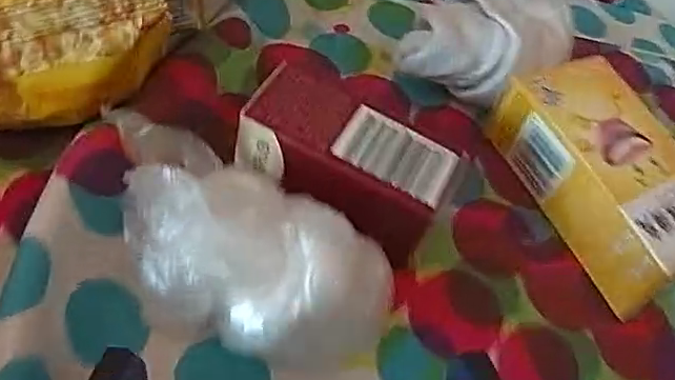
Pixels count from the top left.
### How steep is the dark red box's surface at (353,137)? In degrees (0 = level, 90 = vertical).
2 degrees

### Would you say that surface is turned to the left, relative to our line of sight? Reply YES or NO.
NO

